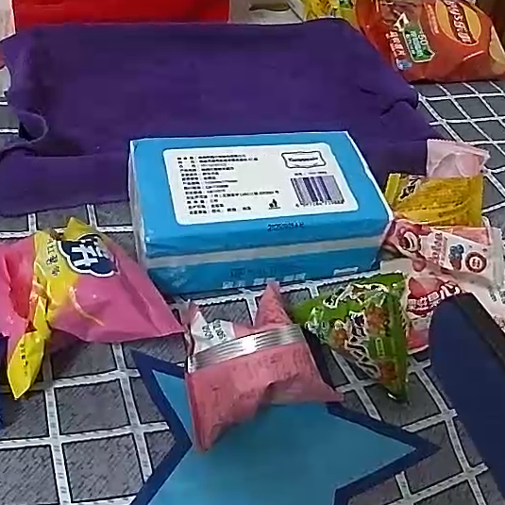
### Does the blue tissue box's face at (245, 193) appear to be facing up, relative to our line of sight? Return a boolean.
true

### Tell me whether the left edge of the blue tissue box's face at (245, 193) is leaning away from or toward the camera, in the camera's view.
toward the camera

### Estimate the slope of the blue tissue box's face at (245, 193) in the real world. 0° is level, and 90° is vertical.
4 degrees

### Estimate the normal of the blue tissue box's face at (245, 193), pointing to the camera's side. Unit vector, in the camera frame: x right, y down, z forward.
(0.16, -0.61, -0.77)

